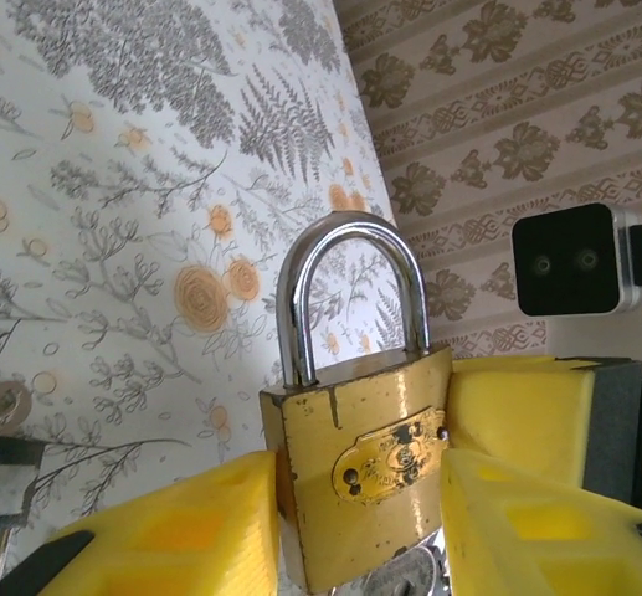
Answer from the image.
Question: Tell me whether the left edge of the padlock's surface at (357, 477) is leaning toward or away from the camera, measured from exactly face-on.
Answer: toward

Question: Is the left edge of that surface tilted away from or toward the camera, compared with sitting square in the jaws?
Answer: toward

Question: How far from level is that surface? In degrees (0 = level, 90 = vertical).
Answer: 30°

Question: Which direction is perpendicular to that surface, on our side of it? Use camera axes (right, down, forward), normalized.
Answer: x=0.51, y=0.00, z=-0.86

